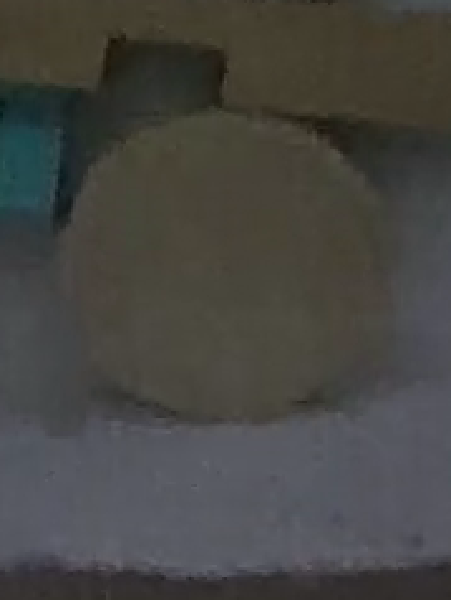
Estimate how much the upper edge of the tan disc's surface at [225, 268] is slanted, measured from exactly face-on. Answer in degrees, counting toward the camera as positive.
13
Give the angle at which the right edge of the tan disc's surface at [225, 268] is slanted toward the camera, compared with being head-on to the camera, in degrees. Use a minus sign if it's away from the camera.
-4
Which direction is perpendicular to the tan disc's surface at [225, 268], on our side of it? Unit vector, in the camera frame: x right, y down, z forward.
x=0.06, y=0.25, z=-0.97
